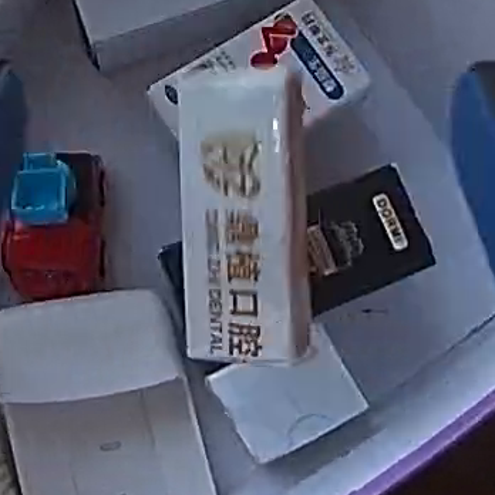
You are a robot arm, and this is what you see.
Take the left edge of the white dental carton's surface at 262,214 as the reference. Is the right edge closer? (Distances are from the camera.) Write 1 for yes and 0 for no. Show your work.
Normal (right, down, forward): x=-0.39, y=0.02, z=-0.92
Result: 1

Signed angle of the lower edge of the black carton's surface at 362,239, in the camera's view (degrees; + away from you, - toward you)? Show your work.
Normal (right, down, forward): x=0.04, y=-0.18, z=-0.98
Result: -11

